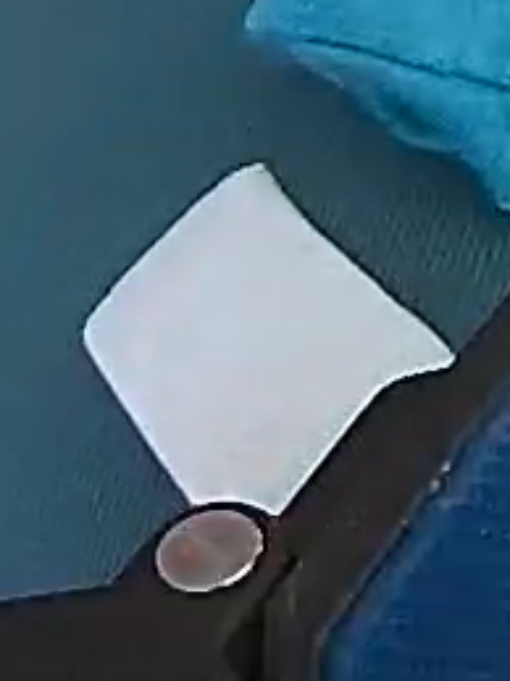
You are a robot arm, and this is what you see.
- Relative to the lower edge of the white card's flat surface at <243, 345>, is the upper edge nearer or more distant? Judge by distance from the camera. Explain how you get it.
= Normal (right, down, forward): (-0.51, -0.49, -0.70)
Result: more distant
